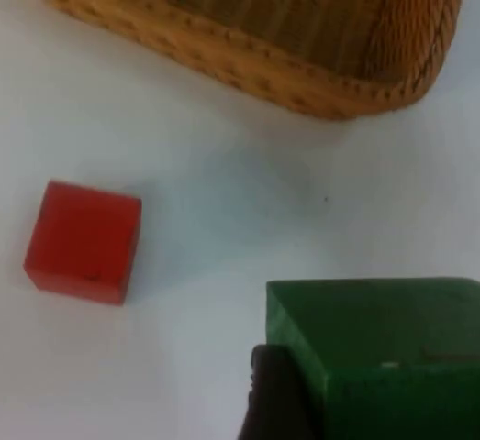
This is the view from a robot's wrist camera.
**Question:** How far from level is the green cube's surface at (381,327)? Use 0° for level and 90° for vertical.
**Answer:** 60°

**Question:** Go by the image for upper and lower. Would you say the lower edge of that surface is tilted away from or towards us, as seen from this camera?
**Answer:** Towards

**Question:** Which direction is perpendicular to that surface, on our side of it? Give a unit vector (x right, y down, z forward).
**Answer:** x=-0.03, y=-0.98, z=-0.18

